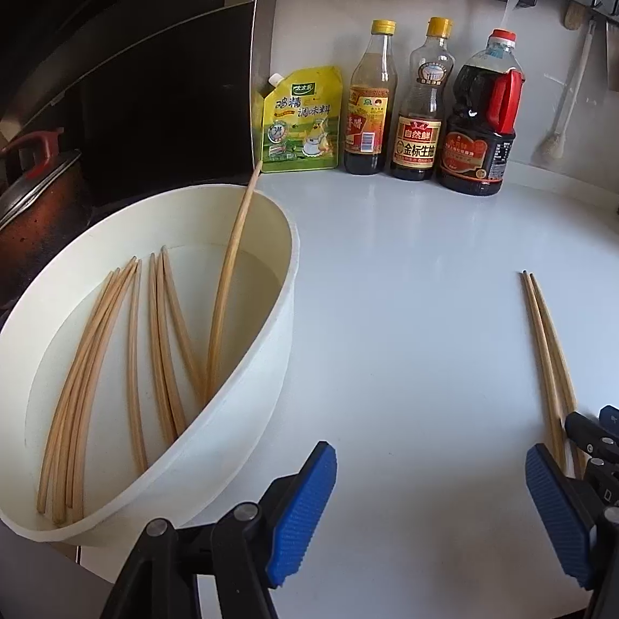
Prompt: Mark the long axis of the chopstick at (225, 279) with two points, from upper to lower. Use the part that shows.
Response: (260, 160) and (210, 402)

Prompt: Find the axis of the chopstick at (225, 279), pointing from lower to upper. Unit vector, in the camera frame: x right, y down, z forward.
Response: [0.02, -0.86, 0.50]

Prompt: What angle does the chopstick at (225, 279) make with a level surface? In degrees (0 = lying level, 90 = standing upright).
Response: 17 degrees

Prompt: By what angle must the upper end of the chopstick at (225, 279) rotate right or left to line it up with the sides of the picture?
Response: turn it left by 12 degrees

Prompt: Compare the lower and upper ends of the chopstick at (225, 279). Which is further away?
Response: the upper end

